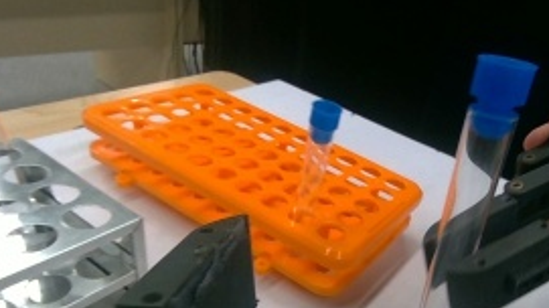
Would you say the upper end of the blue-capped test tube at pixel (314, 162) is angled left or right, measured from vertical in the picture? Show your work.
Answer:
Ends: upper (329, 101); lower (299, 222)
Result: right
